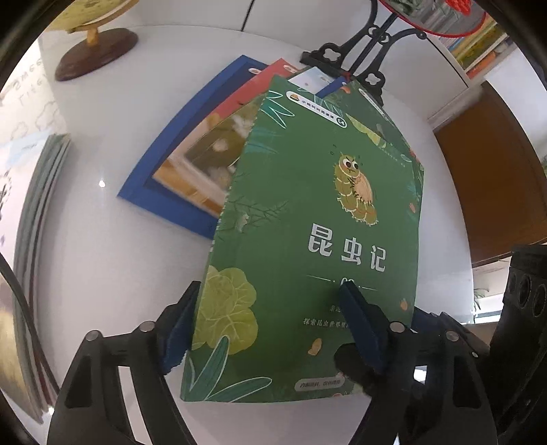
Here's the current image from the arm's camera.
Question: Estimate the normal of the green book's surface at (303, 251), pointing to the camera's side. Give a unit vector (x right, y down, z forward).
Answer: (0.36, -0.25, -0.90)

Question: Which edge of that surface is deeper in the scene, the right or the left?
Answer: The right edge.

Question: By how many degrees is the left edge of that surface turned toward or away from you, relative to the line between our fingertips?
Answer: 20° toward me.

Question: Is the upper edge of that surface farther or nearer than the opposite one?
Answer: Farther.

